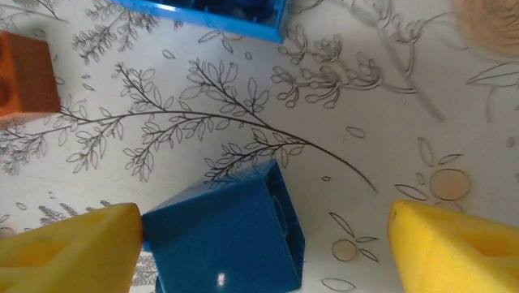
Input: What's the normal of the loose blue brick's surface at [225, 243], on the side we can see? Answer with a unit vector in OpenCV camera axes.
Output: [-0.15, 0.07, -0.99]
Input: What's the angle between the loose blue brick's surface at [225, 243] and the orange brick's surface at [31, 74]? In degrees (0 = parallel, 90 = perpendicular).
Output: 90 degrees.
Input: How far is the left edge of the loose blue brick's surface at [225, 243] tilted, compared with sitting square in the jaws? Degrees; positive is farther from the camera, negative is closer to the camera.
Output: 8
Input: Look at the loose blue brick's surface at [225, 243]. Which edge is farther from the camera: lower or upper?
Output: Lower.
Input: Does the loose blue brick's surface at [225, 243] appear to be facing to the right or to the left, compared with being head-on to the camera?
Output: Left.
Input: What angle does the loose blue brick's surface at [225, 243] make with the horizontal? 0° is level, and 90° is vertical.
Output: 2 degrees.
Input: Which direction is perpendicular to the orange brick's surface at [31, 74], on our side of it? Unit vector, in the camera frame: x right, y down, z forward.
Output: [0.96, -0.23, -0.17]
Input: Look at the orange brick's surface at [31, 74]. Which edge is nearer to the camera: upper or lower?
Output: Lower.
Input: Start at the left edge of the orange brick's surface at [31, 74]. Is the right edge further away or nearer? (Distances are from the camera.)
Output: Further away.
